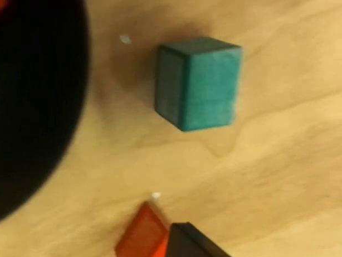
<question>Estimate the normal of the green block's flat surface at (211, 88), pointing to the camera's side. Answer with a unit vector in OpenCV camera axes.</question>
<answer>(0.37, 0.35, -0.86)</answer>
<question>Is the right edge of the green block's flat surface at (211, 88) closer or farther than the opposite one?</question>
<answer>Farther.</answer>
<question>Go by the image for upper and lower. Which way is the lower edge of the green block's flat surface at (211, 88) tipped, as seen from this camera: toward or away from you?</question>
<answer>Away from me.</answer>
